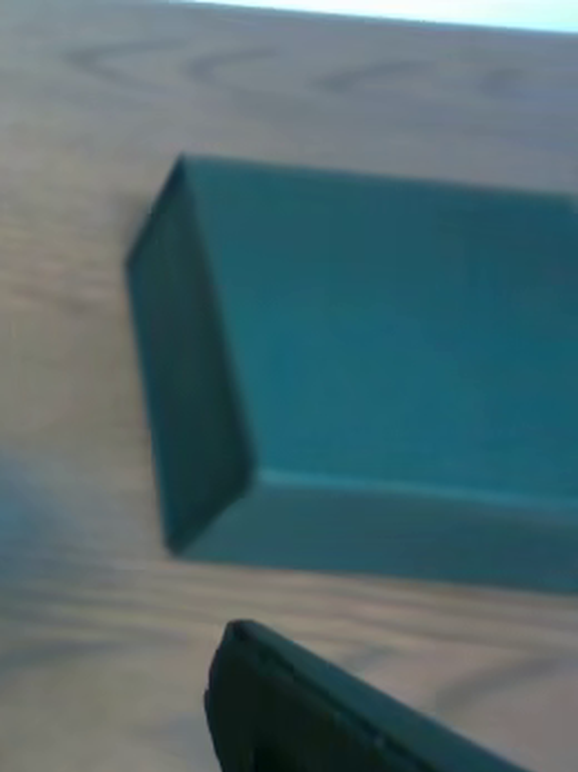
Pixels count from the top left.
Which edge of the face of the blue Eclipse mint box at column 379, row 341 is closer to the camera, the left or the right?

the left edge

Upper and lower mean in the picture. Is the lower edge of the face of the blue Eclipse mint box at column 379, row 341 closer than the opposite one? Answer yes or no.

yes

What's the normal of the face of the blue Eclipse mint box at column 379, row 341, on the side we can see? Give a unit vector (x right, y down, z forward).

x=0.48, y=-0.55, z=-0.69

